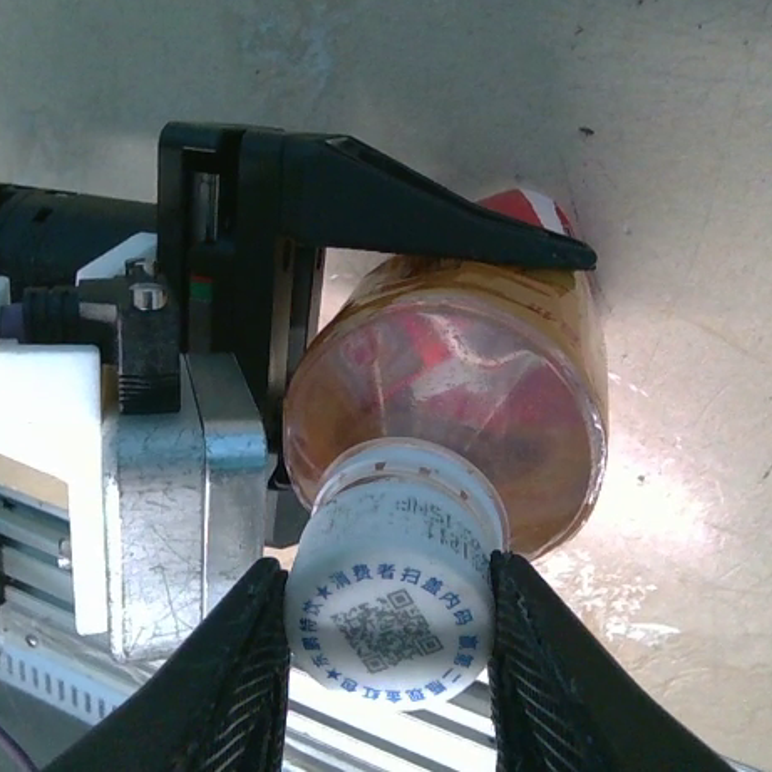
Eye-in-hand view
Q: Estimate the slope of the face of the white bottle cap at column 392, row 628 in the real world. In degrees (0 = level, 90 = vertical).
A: 19 deg
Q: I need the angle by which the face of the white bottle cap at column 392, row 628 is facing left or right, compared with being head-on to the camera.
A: 1 deg left
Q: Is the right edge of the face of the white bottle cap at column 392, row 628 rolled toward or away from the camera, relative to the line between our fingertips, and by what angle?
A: 1 deg toward the camera
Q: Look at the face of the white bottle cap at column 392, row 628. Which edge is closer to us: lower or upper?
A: the upper edge
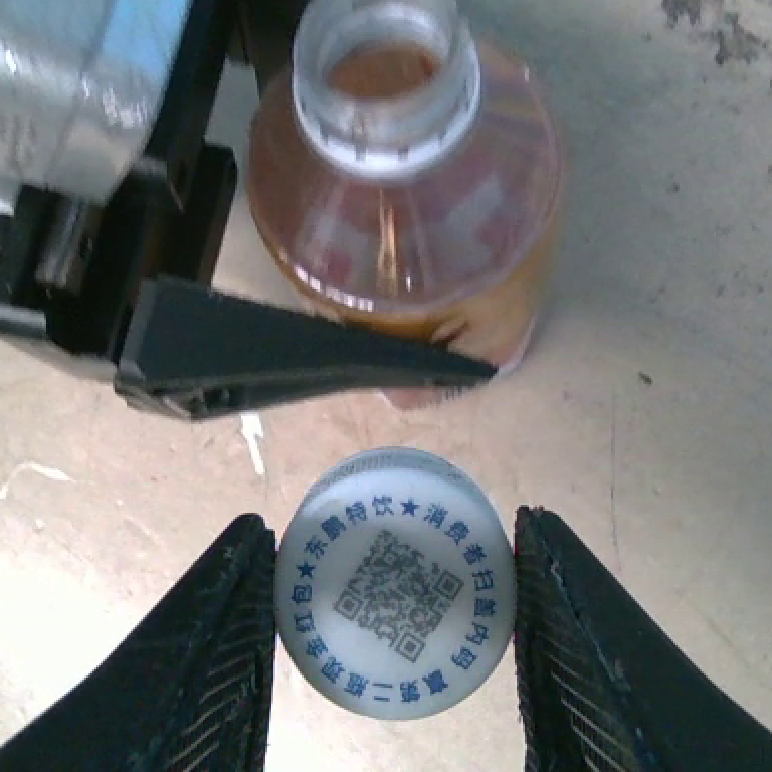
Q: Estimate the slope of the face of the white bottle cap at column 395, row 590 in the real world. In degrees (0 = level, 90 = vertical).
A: 15 deg
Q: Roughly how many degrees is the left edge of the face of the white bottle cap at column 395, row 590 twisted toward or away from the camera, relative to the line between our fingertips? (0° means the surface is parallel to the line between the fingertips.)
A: 3 deg toward the camera
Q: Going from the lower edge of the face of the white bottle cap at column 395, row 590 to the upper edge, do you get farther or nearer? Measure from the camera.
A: nearer
